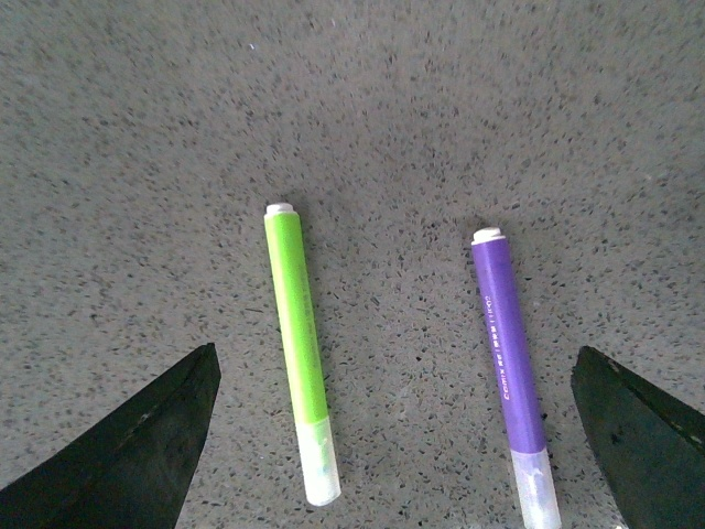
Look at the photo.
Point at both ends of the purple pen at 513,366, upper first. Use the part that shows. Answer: 484,228 and 546,528
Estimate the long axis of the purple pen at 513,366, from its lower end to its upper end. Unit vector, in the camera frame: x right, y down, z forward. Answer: [-0.20, -0.98, 0.04]
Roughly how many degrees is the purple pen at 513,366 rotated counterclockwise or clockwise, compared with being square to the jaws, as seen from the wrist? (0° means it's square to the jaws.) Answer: CCW by 15°
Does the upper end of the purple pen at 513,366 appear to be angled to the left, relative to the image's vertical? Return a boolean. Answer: true
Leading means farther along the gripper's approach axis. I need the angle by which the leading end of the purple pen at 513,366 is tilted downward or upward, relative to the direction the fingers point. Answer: up by 59°
